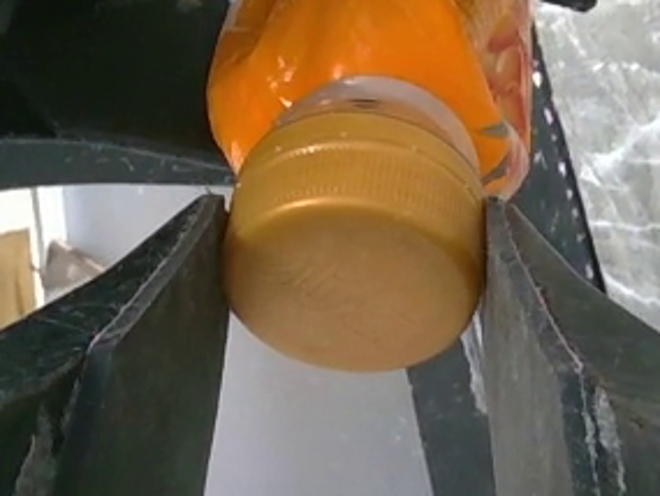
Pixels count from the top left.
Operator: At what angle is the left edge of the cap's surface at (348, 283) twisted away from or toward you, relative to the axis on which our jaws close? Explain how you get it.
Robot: Normal (right, down, forward): (-0.12, 0.61, -0.78)
Line between the fingertips: (1.00, 0.01, -0.07)
Result: away by 3 degrees
